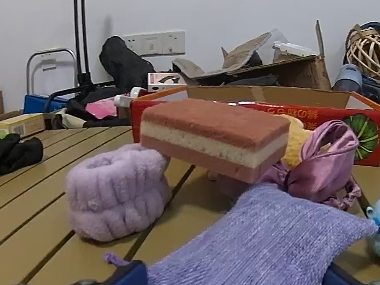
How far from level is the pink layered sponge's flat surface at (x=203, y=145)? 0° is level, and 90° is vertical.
84°
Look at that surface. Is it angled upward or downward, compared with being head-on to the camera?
down
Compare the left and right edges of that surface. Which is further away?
left
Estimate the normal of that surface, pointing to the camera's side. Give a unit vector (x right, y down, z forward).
[-0.56, 0.12, -0.82]
